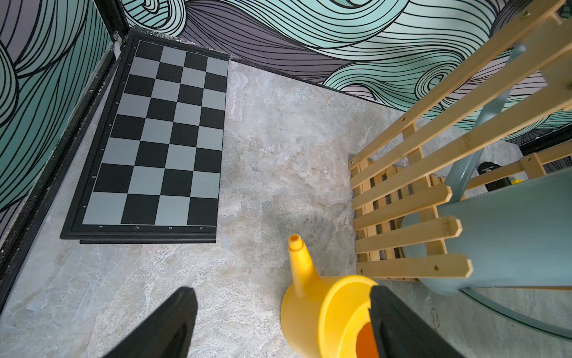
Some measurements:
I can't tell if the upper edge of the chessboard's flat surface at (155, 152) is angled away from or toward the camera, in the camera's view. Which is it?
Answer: Away from the camera.
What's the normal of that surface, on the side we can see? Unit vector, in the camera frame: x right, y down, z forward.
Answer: x=0.31, y=-0.39, z=-0.87
